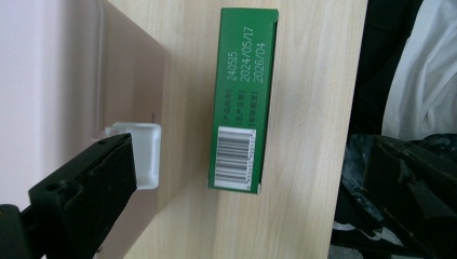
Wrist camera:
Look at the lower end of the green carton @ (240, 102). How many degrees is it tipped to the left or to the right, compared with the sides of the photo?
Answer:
5 degrees left.
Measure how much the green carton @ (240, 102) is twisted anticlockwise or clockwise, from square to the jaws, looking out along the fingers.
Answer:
5 degrees clockwise.
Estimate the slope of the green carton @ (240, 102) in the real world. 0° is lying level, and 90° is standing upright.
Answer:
1 degree.
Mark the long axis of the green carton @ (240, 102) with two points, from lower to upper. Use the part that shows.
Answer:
(232, 191) and (249, 6)
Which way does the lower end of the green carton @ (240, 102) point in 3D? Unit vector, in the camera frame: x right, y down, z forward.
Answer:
[-0.09, 0.99, 0.12]
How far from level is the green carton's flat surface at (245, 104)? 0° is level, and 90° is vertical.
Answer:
5 degrees.
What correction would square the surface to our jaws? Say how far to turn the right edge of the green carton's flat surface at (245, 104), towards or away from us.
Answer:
Turn it 8 degrees away from us.
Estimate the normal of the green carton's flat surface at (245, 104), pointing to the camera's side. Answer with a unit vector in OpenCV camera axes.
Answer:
[-0.14, 0.11, -0.98]
